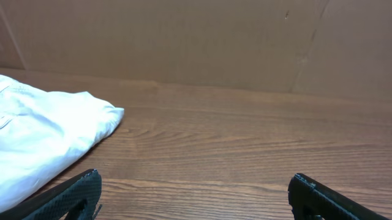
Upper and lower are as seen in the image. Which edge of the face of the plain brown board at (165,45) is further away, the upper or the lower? the lower edge
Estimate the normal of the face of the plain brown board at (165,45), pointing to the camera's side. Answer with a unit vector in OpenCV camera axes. [0.05, 0.55, -0.84]
